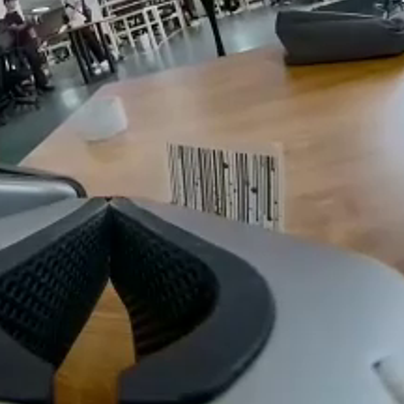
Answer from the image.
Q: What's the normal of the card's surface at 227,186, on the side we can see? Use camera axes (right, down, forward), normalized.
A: [-0.55, 0.41, -0.73]
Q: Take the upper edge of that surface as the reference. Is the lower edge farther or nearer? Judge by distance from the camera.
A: Farther.
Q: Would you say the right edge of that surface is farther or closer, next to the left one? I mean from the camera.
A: Closer.
